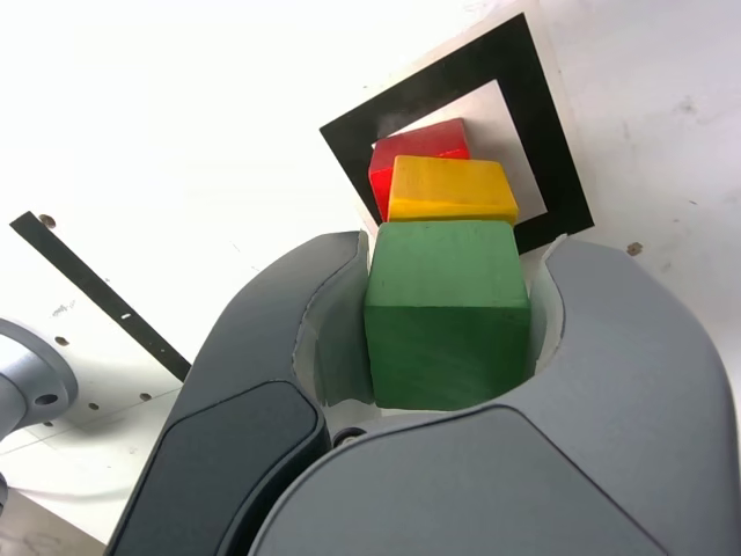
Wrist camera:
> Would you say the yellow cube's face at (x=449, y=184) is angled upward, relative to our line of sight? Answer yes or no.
yes
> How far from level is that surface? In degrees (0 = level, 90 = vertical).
87 deg
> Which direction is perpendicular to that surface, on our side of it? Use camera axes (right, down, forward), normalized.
(-0.03, -0.79, -0.61)
